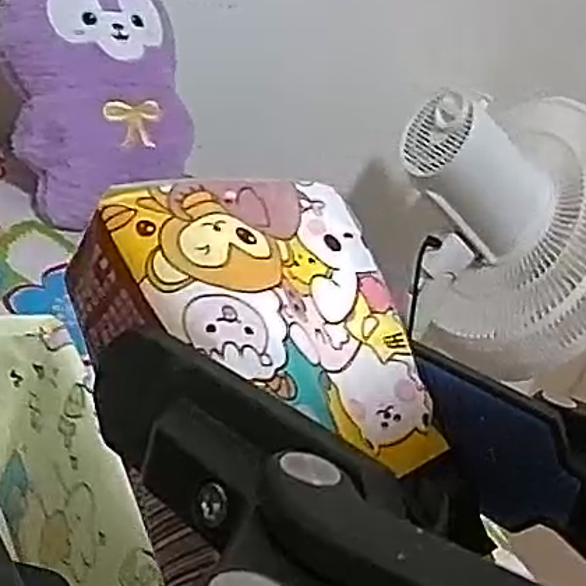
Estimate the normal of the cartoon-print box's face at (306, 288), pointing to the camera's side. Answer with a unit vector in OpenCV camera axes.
(0.54, -0.56, -0.63)

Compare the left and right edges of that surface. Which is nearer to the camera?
the left edge

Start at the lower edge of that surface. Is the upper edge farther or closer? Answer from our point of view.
farther

